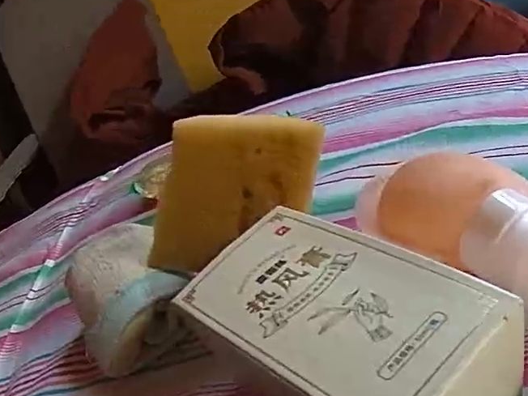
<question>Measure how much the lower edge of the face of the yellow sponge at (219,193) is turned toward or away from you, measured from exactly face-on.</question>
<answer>11° away</answer>
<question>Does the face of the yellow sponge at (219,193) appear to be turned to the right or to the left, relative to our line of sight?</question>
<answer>left</answer>
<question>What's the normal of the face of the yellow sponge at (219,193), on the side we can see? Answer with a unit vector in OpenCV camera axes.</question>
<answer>[-0.14, 0.20, -0.97]</answer>
